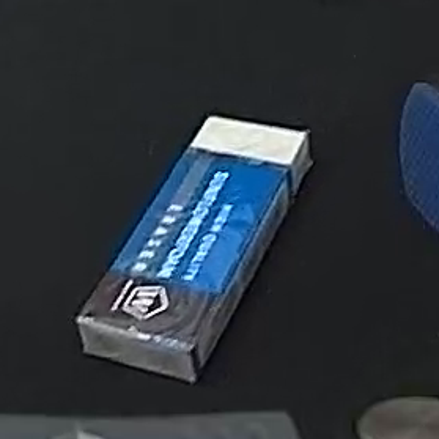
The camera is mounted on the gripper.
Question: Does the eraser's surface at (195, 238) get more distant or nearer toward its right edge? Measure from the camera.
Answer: nearer

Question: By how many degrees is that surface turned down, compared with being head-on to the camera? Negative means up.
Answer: -42

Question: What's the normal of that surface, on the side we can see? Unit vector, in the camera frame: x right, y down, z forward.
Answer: x=-0.10, y=-0.68, z=-0.73

